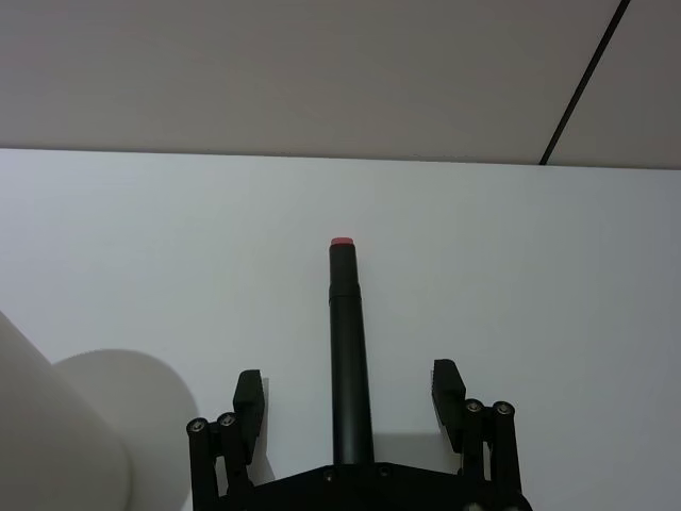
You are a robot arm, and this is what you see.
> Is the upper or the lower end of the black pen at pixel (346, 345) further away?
upper
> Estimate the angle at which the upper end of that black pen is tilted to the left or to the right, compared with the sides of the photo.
3° left
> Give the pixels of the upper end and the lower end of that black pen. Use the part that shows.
(341, 237) and (353, 464)
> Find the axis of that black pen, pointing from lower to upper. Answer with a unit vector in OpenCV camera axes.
(-0.04, -0.77, 0.63)
